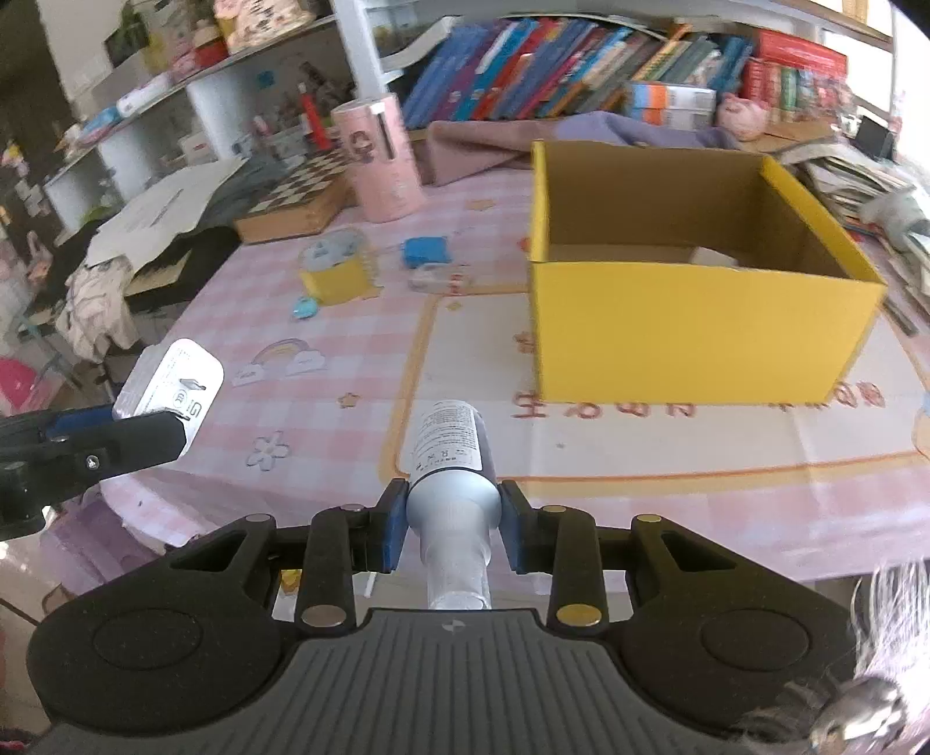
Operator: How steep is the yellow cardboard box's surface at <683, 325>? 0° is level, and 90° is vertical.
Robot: 89 degrees
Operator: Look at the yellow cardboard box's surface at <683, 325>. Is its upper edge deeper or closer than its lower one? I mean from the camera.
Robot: closer
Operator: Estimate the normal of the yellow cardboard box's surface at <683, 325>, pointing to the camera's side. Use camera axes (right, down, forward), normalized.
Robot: x=-0.15, y=0.76, z=-0.63
